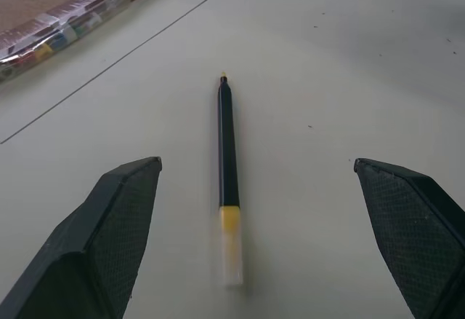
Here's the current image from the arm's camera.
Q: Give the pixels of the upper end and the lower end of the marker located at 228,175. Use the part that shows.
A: 223,73 and 233,285
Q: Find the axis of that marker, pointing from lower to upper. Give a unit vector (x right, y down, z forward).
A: [-0.05, -0.86, 0.51]
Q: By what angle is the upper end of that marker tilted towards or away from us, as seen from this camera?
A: Away by 32 deg.
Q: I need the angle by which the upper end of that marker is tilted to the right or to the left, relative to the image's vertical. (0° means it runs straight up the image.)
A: Left by 3 deg.
